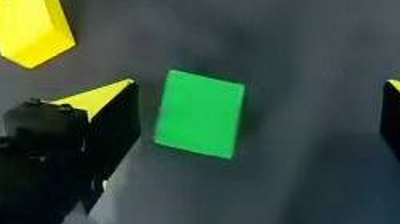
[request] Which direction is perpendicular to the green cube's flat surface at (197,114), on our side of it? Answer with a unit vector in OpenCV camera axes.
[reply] x=-0.02, y=-0.07, z=-1.00
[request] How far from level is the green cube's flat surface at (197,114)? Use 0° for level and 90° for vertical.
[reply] 1°
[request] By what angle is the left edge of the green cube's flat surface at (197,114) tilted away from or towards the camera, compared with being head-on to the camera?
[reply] Away by 2°
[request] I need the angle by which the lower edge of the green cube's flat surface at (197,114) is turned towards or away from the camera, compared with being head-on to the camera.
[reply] Towards by 4°
